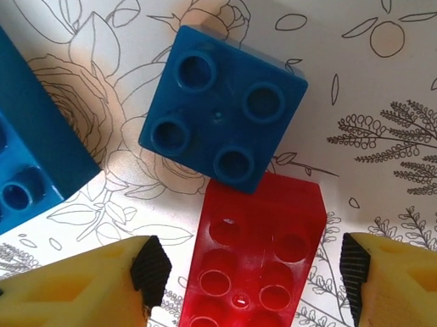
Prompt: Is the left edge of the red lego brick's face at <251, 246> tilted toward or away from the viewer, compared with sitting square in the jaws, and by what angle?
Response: Away from the viewer by 6°.

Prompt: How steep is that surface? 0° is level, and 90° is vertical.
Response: 2°.

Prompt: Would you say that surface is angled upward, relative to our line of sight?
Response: No.

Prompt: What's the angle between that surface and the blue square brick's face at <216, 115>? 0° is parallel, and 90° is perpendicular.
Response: 4°.

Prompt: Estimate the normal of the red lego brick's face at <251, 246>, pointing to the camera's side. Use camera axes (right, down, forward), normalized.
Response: [-0.18, 0.41, -0.89]

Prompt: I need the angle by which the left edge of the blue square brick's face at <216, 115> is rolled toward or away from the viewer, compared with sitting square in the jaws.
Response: Away from the viewer by 4°.

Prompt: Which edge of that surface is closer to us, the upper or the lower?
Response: The upper edge.

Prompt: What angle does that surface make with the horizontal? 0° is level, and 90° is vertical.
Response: 2°.

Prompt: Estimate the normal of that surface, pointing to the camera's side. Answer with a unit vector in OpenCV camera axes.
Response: [-0.15, 0.36, -0.92]

